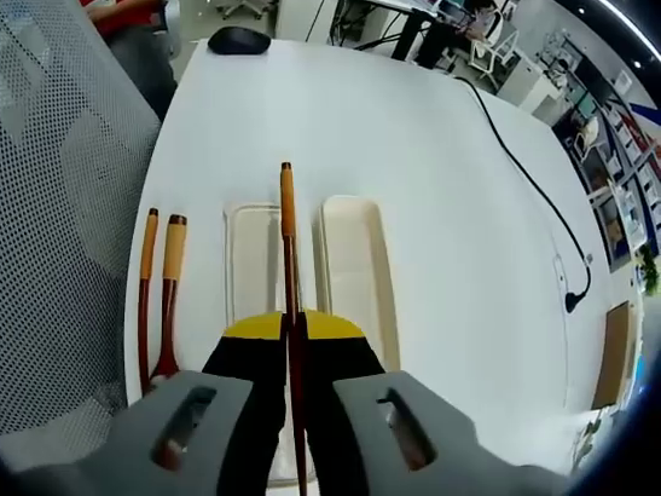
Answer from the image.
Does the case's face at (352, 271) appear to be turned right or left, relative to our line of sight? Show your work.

Normal (right, down, forward): [0.27, -0.34, -0.90]
Result: Right.

